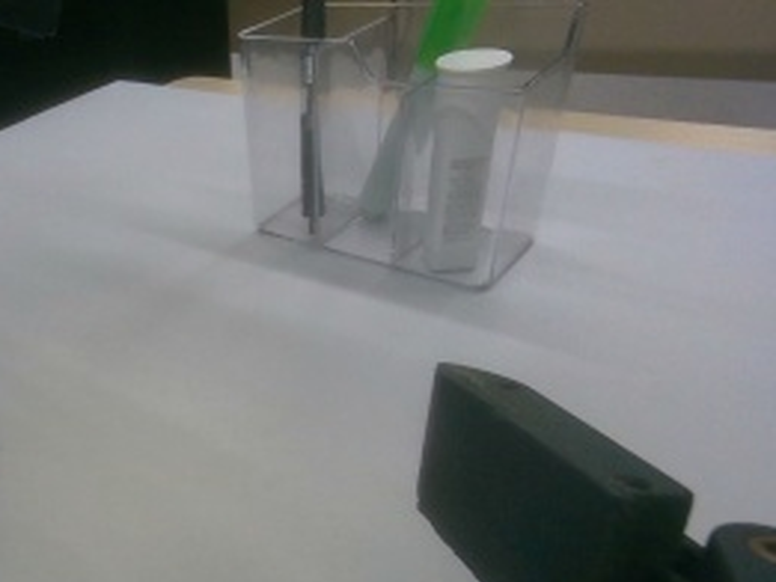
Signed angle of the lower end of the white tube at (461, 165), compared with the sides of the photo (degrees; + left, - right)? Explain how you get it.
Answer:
Ends: lower (449, 272); upper (473, 49)
Result: 6
